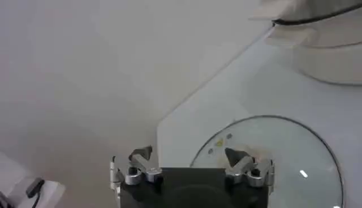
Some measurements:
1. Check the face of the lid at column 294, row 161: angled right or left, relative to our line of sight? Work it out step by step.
Normal (right, down, forward): (-0.64, -0.64, -0.43)
Result: left
